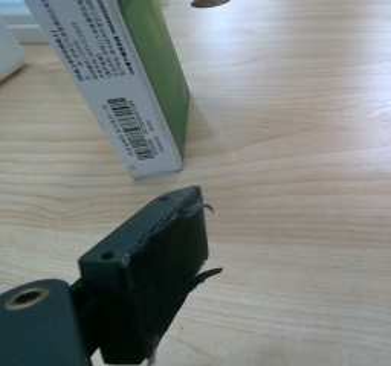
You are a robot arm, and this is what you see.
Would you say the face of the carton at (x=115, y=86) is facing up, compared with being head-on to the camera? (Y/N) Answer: N
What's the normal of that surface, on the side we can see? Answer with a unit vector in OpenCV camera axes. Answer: [0.01, 0.65, -0.76]
